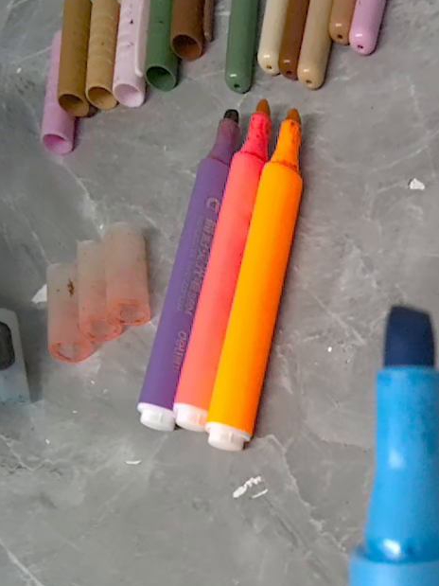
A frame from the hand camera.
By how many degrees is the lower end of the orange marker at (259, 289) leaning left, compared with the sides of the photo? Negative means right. 12
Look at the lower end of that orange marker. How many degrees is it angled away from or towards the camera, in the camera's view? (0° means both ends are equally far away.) 26° towards.
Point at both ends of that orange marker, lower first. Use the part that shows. (224, 450) and (297, 110)
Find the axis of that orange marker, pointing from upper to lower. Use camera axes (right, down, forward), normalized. (-0.25, 0.89, -0.39)
